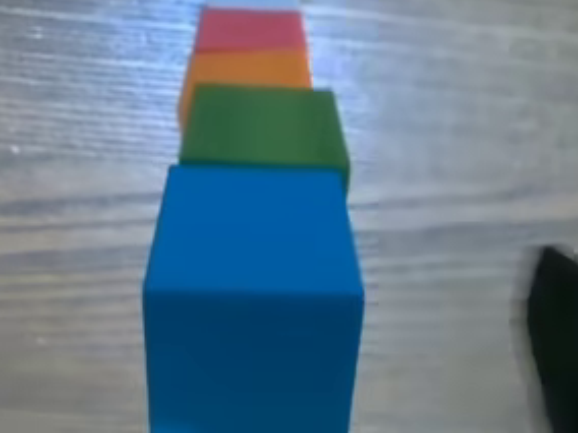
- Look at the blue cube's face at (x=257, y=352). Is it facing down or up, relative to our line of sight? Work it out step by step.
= Normal (right, down, forward): [0.04, 0.53, -0.85]
Result: Down
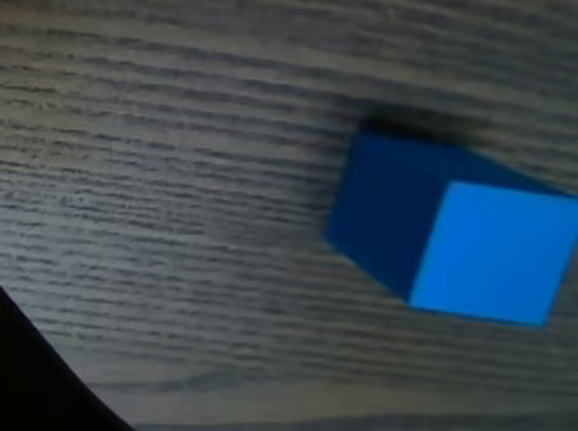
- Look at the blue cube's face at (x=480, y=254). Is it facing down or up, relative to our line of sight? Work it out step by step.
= Normal (right, down, forward): [0.46, 0.38, -0.80]
Result: Down
